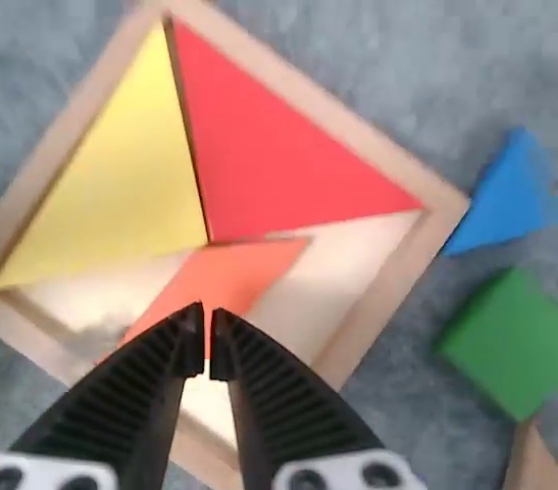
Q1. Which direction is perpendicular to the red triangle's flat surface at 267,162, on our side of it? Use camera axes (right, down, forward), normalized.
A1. x=0.12, y=0.02, z=-0.99

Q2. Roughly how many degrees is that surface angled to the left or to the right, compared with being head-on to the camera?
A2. right by 6 degrees

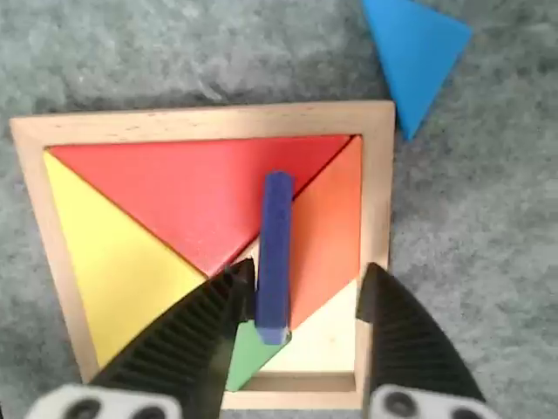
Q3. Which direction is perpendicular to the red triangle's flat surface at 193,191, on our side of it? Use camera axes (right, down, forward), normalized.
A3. x=-0.08, y=0.36, z=-0.93

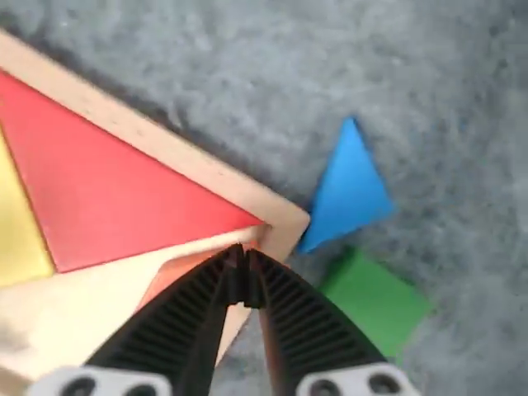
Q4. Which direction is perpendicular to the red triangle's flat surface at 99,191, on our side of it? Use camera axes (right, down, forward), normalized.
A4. x=0.05, y=0.21, z=-0.98

